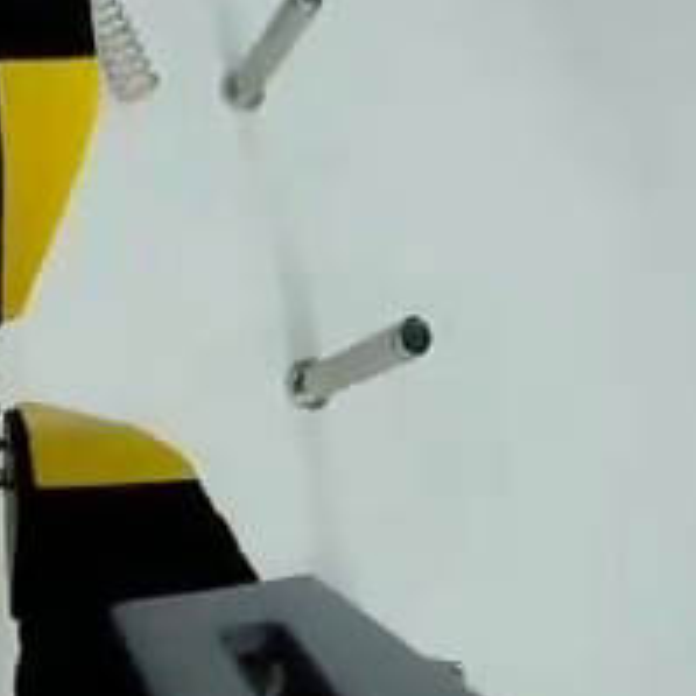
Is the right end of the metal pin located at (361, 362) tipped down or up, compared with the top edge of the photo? Up
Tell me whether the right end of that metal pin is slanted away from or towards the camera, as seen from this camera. Towards the camera
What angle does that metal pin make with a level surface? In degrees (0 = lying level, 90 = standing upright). 88°
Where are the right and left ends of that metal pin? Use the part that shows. (430, 329) and (290, 393)
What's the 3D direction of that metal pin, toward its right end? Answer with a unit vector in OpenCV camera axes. x=0.54, y=-0.24, z=-0.81
